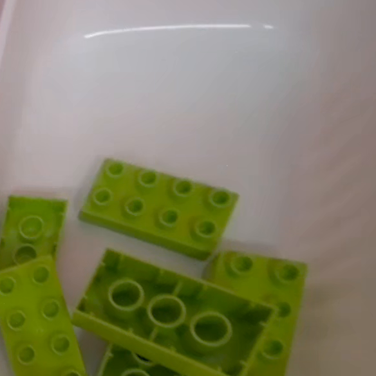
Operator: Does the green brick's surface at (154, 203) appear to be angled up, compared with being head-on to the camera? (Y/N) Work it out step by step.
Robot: Normal (right, down, forward): (0.26, -0.49, -0.83)
Result: Y
